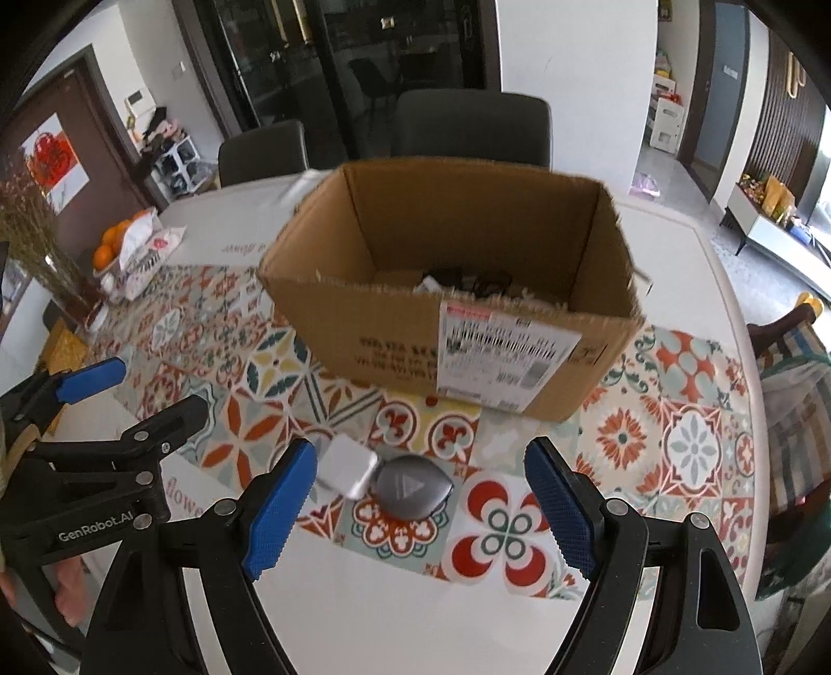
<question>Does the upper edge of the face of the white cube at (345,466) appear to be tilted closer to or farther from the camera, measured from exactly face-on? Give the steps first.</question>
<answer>Normal (right, down, forward): (-0.14, -0.54, -0.83)
Result: Farther</answer>
